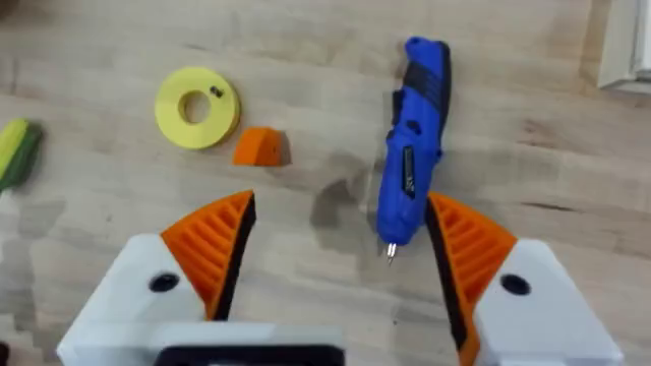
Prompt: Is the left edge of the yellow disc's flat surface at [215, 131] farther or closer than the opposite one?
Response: farther

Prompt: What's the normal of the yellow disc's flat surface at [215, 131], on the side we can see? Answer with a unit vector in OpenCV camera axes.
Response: (-0.13, 0.00, -0.99)

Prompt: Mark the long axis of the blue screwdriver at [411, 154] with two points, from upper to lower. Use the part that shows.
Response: [436, 39] and [388, 263]

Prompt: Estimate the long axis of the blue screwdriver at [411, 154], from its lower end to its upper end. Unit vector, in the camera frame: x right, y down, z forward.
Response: (0.22, -0.98, 0.03)

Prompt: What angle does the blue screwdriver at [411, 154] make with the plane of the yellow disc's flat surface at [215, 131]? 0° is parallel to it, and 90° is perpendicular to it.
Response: 3°

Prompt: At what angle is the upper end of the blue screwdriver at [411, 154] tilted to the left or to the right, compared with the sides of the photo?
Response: 12° to the right

